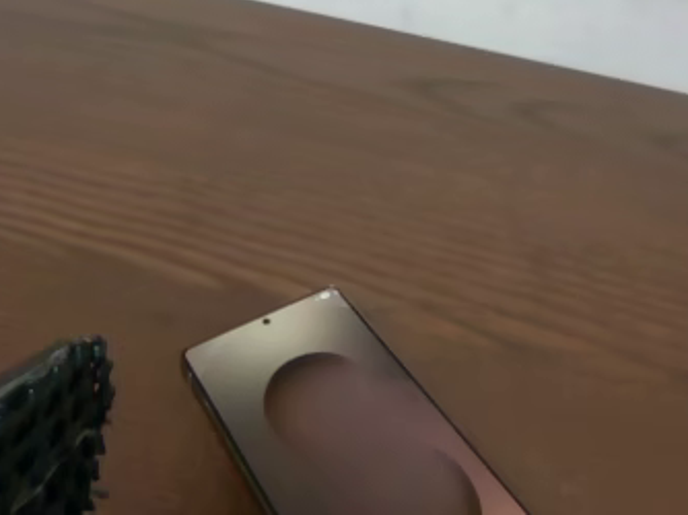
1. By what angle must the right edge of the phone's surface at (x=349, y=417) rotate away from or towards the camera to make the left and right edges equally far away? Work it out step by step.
Normal (right, down, forward): x=0.07, y=-0.68, z=-0.73
Result: Turn it towards the camera by 5°
